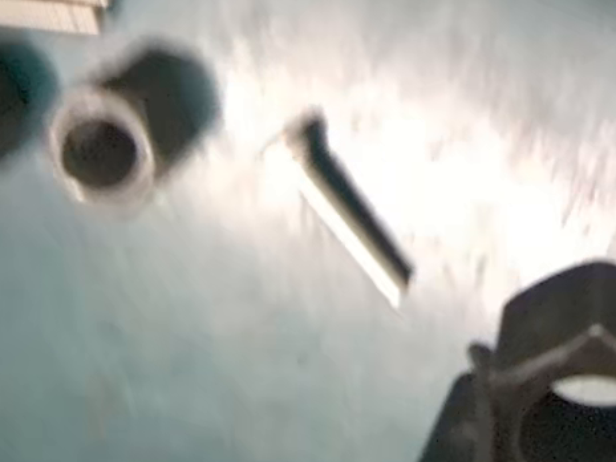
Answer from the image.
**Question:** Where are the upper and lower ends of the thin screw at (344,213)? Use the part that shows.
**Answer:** (283,130) and (407,297)

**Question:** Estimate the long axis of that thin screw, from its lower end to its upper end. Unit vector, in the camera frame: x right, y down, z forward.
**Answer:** x=-0.63, y=-0.77, z=-0.12

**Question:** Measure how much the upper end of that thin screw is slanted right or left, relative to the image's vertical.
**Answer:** 37 deg left.

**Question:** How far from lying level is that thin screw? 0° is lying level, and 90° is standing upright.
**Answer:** 0 deg.

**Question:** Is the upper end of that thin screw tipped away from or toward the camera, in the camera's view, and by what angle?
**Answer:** 8 deg toward the camera.

